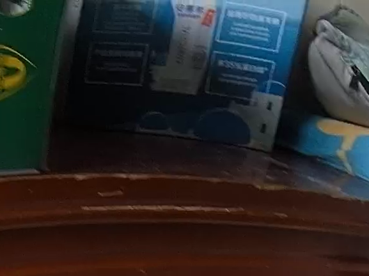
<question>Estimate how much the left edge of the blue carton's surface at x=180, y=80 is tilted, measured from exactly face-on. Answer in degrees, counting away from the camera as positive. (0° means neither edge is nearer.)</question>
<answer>6</answer>
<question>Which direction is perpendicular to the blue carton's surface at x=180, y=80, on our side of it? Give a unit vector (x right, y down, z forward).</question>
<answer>(-0.10, 0.08, -0.99)</answer>
